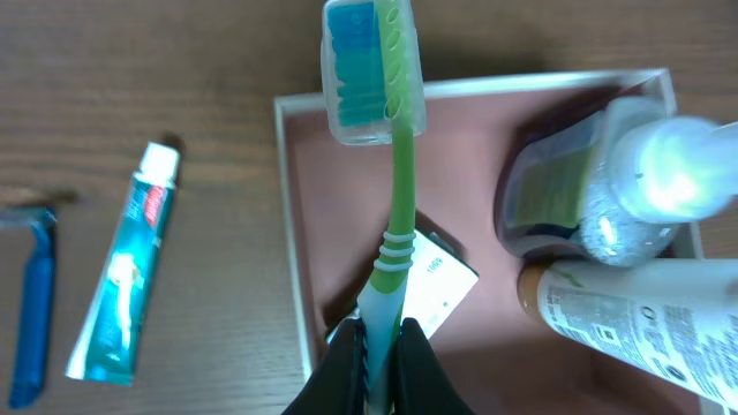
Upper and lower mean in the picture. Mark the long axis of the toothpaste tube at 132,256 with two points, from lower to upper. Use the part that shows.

94,383 and 166,146

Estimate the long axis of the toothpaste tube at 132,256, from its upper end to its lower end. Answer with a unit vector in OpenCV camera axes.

x=-0.28, y=0.96, z=-0.03

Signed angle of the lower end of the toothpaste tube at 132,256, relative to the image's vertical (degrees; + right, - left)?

-17

